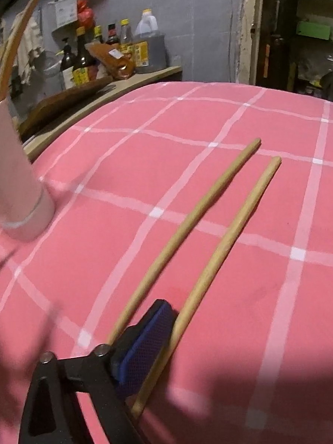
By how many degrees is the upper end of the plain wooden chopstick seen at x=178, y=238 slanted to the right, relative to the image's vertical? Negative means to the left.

37

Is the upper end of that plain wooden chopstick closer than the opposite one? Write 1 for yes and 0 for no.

0

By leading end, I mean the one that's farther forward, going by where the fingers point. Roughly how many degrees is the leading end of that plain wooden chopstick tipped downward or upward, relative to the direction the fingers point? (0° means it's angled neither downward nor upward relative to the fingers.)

37 deg up.

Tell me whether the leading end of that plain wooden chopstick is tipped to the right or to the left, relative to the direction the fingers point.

Right.

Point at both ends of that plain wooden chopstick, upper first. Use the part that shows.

x=260, y=139 and x=109, y=344

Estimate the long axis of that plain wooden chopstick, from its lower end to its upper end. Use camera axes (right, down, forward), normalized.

[0.59, -0.69, 0.42]

